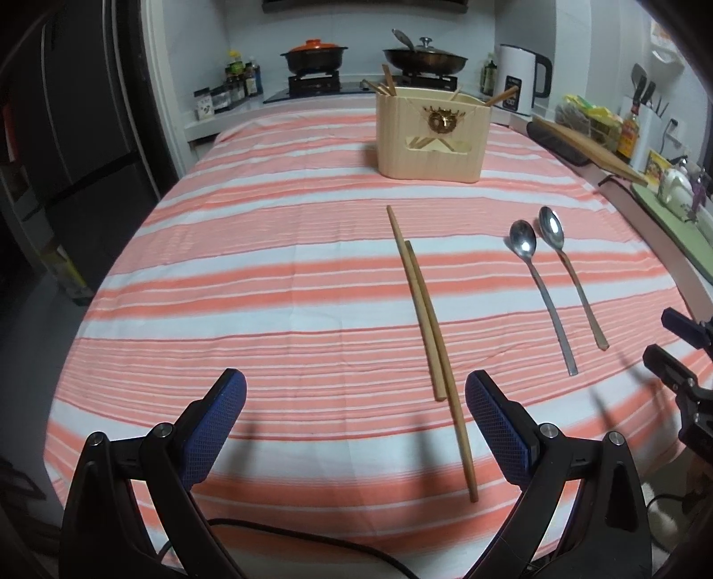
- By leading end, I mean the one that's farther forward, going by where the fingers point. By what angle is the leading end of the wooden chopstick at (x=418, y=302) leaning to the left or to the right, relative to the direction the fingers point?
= To the left by 4 degrees.
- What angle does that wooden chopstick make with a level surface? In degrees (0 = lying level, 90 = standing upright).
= 0 degrees.
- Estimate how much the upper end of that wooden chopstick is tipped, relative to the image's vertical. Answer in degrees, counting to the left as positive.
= 16
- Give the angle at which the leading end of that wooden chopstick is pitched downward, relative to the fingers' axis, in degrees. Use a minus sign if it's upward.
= -34
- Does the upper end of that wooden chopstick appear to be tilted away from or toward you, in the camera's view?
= Away from me.
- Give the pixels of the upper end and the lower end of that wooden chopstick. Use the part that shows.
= (x=389, y=205) and (x=443, y=400)
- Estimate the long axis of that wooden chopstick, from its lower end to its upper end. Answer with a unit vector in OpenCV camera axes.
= x=-0.08, y=-0.74, z=0.67
